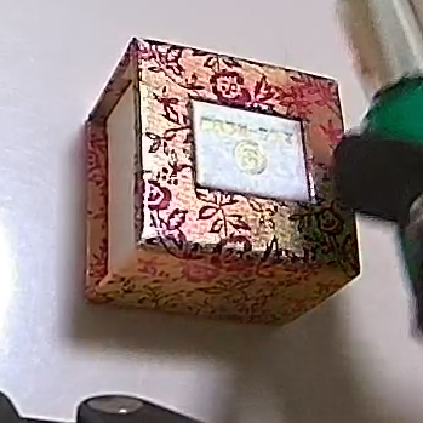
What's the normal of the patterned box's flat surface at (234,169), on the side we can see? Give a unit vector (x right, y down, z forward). (0.42, -0.37, -0.83)
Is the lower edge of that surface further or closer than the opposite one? Closer
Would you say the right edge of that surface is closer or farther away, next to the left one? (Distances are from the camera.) Farther away
